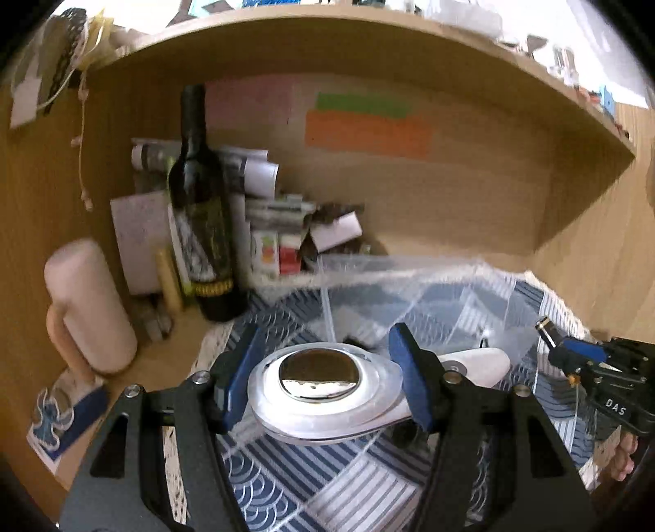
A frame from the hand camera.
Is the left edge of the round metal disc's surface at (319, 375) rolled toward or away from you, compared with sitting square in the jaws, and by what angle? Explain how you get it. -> Normal (right, down, forward): [0.07, -0.90, -0.44]
Line between the fingertips: [1.00, 0.01, 0.01]
Result: 3 deg toward
